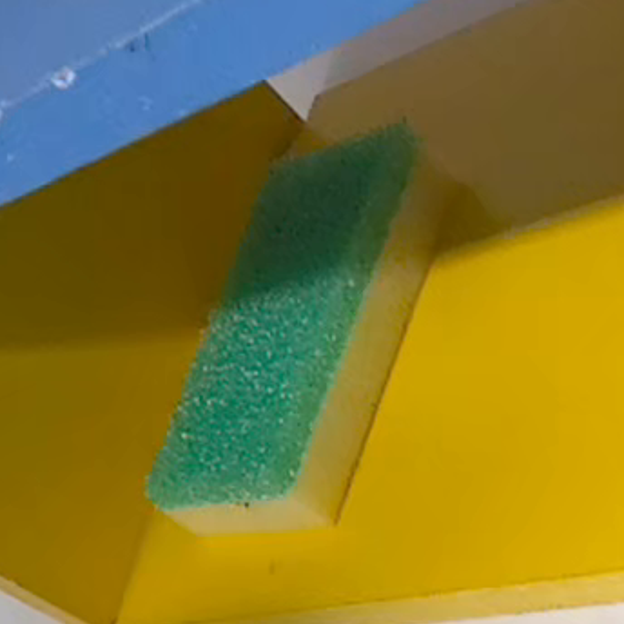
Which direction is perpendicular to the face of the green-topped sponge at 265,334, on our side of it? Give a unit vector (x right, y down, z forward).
(-0.71, -0.57, -0.42)
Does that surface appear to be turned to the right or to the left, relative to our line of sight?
To the left
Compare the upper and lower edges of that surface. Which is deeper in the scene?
The upper edge
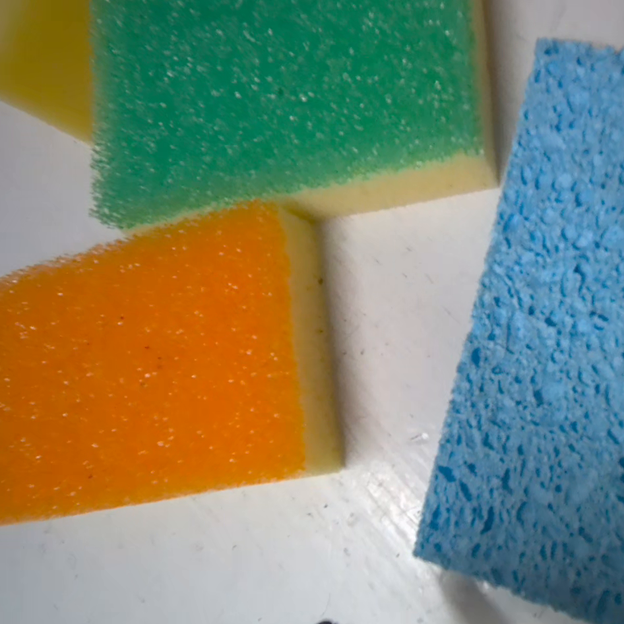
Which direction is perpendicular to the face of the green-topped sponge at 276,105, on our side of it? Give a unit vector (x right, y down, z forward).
(-0.62, -0.15, -0.77)
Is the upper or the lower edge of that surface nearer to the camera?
The lower edge
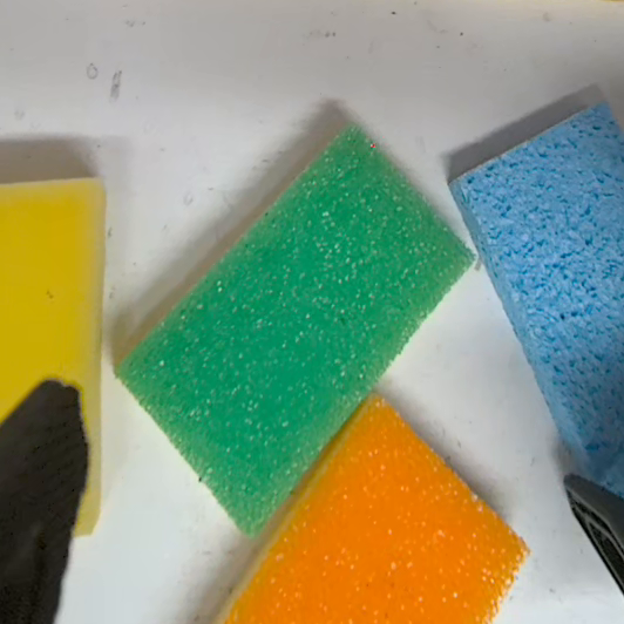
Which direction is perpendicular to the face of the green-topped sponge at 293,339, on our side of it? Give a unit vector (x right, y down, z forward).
(0.17, -0.02, -0.99)
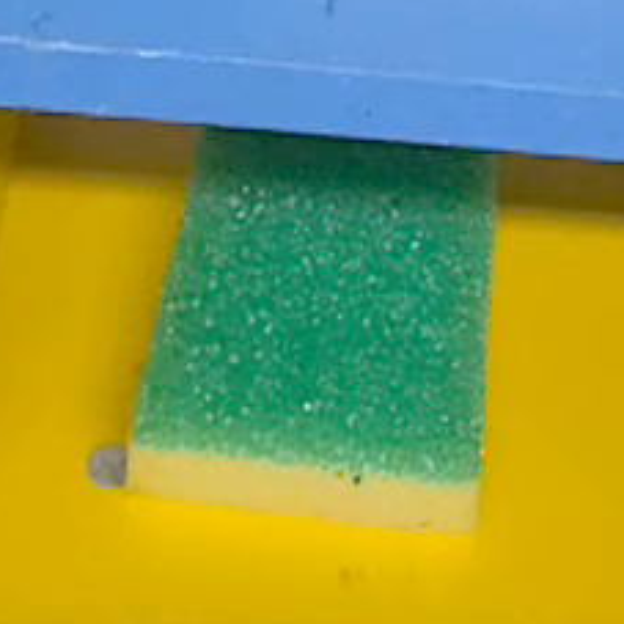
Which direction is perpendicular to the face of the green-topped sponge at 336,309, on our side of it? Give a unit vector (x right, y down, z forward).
(0.10, -0.62, -0.78)
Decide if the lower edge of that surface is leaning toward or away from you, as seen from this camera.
Toward me
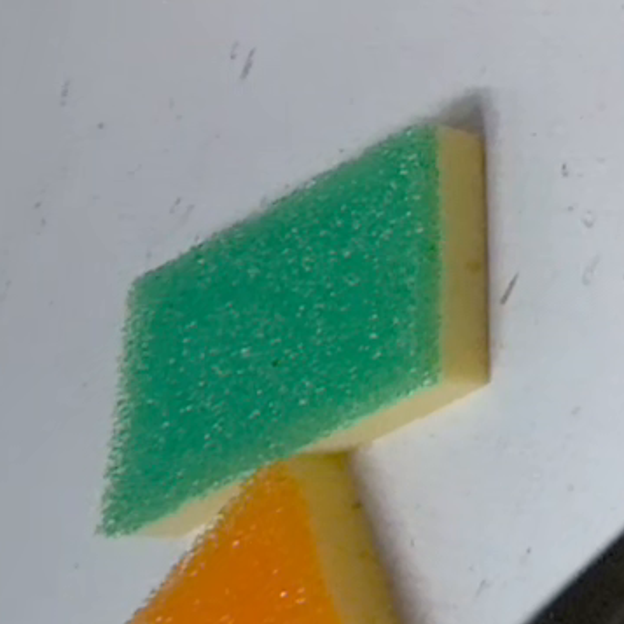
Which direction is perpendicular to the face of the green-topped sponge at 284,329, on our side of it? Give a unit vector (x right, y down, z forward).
(-0.82, -0.10, -0.56)
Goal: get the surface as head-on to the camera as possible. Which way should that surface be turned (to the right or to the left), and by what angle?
Turn it to the right by 57 deg
